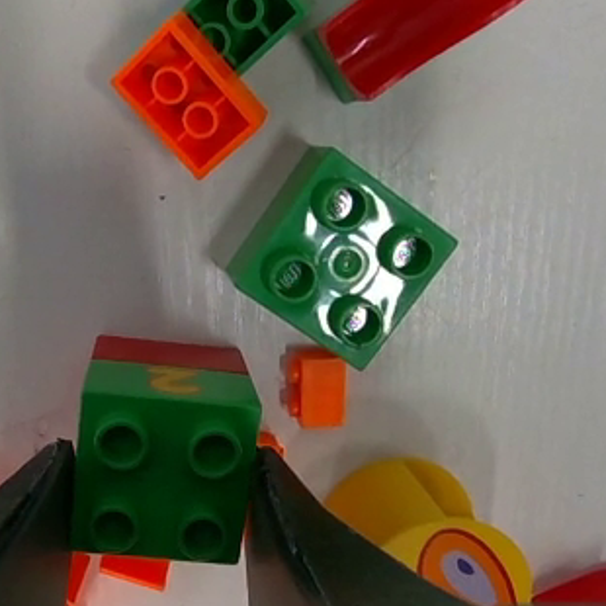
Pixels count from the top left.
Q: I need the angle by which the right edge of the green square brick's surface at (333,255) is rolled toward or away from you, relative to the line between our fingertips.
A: 2 degrees away
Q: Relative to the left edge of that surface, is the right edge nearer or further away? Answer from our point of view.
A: further away
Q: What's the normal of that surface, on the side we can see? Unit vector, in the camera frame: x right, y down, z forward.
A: [0.17, 0.20, -0.97]
